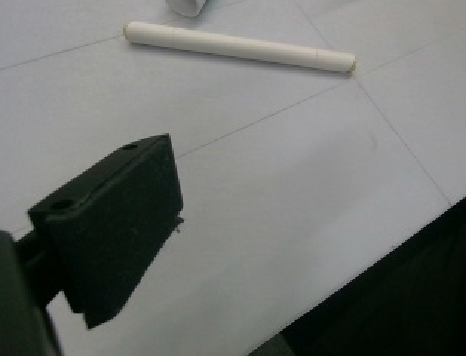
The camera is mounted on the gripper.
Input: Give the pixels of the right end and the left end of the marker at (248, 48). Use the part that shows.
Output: (356, 64) and (124, 31)
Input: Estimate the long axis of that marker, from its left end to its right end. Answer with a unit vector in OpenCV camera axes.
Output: x=1.00, y=0.08, z=-0.06
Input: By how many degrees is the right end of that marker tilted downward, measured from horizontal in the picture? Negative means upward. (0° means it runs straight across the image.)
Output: 8
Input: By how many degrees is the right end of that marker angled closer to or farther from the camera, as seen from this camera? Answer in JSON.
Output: {"direction": "closer", "degrees": 3}
